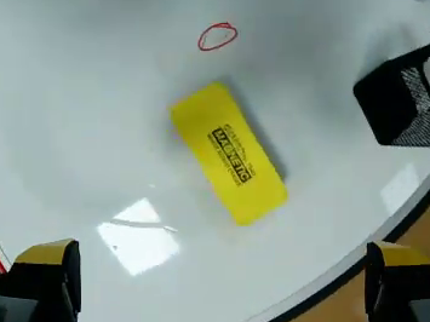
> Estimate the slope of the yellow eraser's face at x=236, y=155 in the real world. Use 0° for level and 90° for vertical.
1°.
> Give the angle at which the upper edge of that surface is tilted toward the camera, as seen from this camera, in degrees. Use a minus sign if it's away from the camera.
3
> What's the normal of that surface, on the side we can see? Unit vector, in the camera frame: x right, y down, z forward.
(0.04, 0.08, -1.00)
